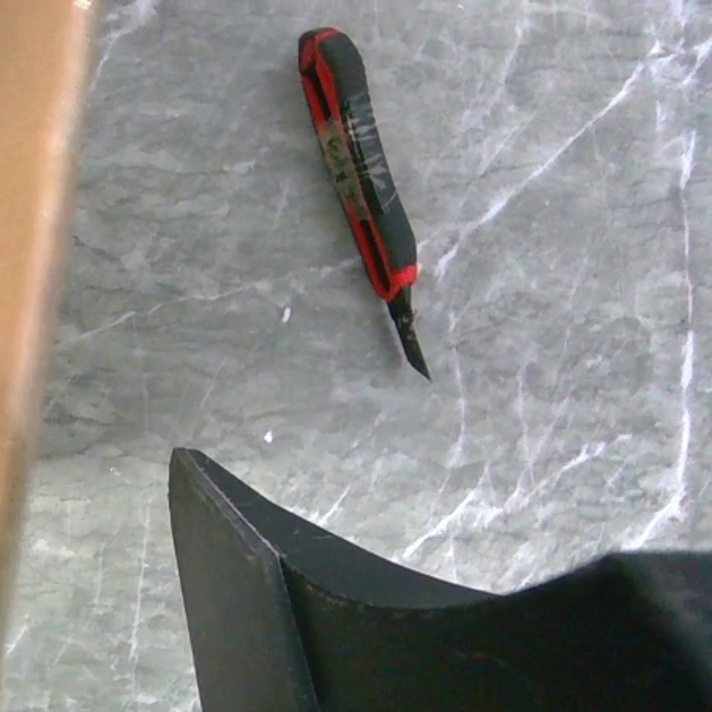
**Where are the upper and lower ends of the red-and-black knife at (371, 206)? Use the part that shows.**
(313, 29) and (425, 378)

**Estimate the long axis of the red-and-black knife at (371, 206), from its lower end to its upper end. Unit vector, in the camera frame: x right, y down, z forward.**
x=-0.29, y=-0.94, z=-0.20

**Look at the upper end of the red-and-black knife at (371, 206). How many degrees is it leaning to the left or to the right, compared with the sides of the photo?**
To the left by 18°.

